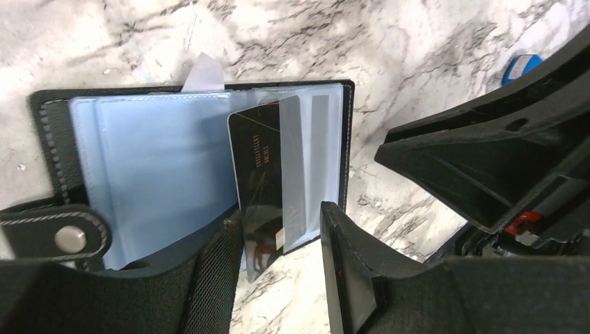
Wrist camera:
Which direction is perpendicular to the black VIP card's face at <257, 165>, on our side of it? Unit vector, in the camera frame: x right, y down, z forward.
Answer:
x=0.82, y=0.18, z=-0.54
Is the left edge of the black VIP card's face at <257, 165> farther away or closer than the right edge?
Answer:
closer
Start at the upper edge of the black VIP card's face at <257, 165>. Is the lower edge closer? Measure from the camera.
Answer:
no
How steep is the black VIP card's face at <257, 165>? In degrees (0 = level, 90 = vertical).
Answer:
22°
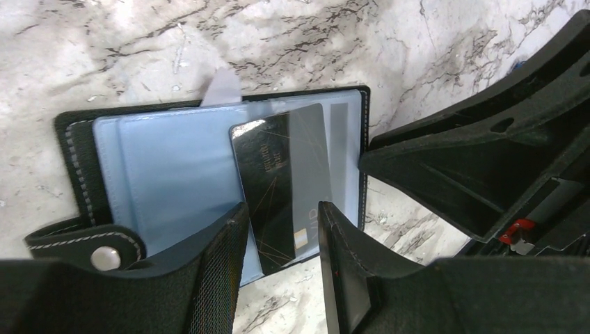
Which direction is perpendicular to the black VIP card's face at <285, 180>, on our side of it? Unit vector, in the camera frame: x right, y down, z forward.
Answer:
x=0.55, y=0.19, z=-0.81
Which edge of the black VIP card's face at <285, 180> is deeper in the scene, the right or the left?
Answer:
right
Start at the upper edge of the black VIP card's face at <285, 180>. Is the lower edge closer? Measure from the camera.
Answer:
no
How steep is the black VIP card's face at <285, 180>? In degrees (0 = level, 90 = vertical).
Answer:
2°
